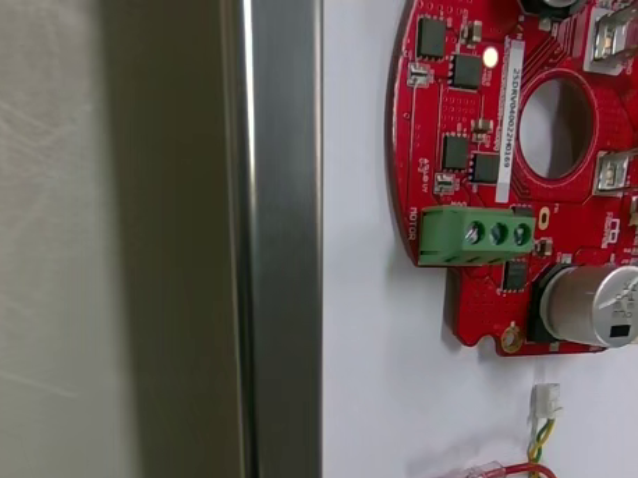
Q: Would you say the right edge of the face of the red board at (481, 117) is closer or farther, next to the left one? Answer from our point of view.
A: farther
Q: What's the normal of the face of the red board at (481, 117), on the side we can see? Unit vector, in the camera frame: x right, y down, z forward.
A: x=0.42, y=-0.05, z=-0.90
